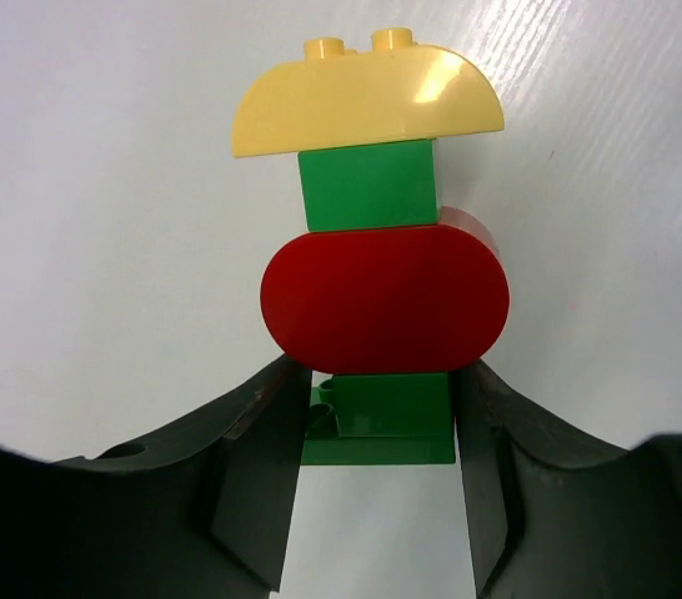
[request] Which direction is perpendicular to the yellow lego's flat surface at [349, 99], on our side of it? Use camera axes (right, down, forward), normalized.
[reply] (-0.26, 0.23, -0.94)
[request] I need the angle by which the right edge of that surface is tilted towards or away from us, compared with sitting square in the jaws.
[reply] Towards us by 8°
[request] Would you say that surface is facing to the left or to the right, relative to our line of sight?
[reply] To the left
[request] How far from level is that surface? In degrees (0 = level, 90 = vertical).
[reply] 5°
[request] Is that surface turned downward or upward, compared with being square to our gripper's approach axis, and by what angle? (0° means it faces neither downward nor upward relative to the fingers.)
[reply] Upward by 36°
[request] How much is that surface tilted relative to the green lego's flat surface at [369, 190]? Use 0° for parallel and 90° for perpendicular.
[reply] 4°
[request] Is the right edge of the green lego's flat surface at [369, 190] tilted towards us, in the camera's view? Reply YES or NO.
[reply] YES
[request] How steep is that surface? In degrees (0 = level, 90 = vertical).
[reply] 1°
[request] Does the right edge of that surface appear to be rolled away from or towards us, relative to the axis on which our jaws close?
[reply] Towards us
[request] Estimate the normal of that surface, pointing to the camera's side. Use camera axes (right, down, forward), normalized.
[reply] (-0.26, 0.30, -0.92)
